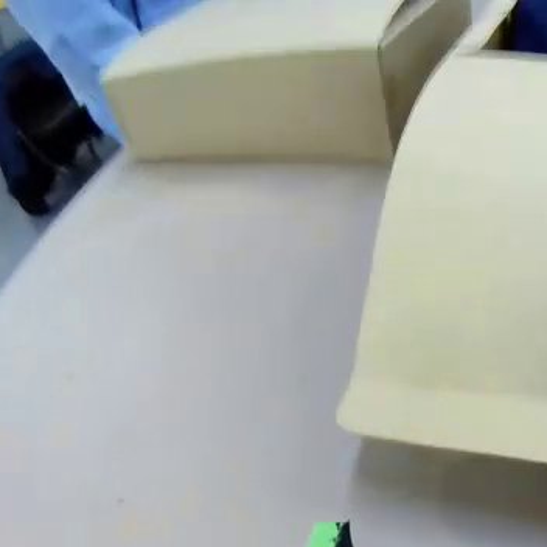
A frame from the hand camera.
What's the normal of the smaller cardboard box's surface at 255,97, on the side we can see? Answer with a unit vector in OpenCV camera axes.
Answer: x=-0.45, y=0.71, z=-0.55
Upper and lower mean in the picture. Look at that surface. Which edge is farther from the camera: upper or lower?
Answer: Lower.
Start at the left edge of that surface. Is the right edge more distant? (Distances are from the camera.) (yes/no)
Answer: No.
